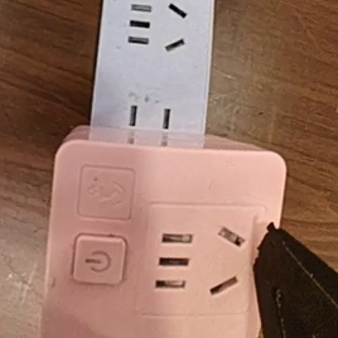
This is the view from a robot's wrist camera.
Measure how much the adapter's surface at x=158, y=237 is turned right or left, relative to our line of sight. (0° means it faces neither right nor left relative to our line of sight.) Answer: Right by 3 degrees.
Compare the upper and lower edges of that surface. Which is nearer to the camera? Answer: The upper edge.
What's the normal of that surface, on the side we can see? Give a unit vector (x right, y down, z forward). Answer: [0.08, 0.14, -0.99]
